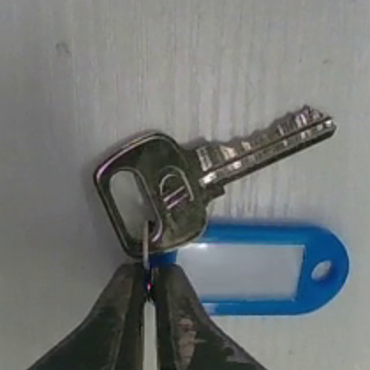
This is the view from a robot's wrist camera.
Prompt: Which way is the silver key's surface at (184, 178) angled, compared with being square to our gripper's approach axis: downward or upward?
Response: Up.

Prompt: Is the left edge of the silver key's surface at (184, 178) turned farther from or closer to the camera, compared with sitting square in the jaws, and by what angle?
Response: 13° closer.

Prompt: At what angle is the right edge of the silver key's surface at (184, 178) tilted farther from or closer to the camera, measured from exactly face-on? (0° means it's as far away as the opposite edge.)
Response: 16° farther.

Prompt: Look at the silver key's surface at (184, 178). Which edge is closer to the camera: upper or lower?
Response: Upper.

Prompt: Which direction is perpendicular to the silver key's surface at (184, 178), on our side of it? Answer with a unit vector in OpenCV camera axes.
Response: (0.26, 0.22, -0.94)

